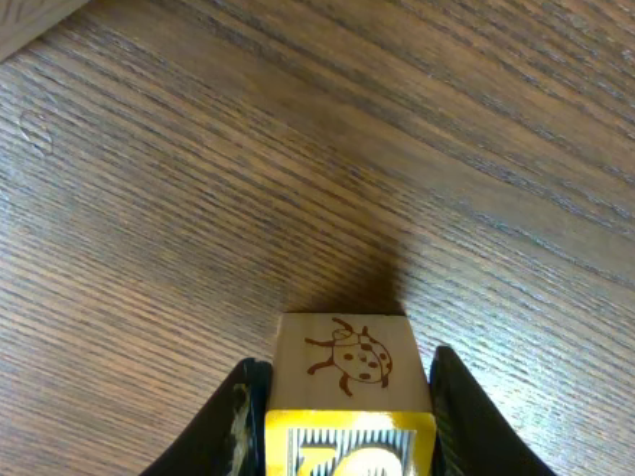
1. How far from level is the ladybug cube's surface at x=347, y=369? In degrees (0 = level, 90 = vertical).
89 deg.
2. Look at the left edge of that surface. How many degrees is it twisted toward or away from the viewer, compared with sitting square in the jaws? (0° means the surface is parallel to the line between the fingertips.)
Toward by 1 deg.
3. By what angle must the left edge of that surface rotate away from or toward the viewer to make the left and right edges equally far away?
Turn it away from the viewer by 4 deg.
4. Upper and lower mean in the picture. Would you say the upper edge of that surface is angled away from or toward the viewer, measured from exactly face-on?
Away.
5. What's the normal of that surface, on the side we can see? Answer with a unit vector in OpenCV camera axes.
(0.02, -0.91, -0.40)
